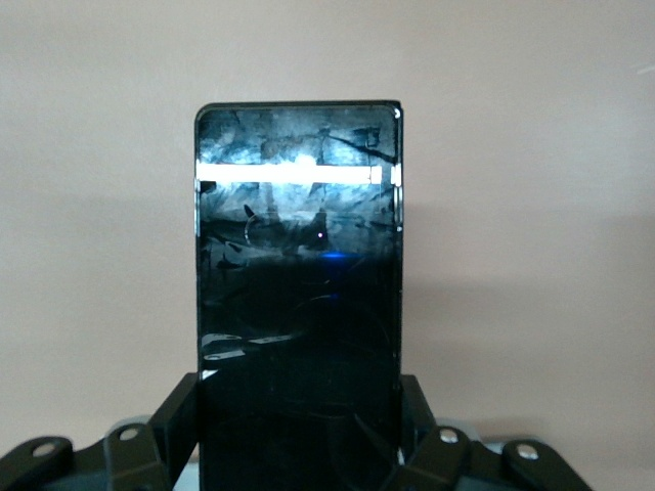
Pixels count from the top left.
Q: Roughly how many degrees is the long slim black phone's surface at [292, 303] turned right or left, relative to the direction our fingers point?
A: 4° left.
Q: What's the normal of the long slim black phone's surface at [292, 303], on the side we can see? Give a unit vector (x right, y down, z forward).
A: x=-0.06, y=0.03, z=-1.00
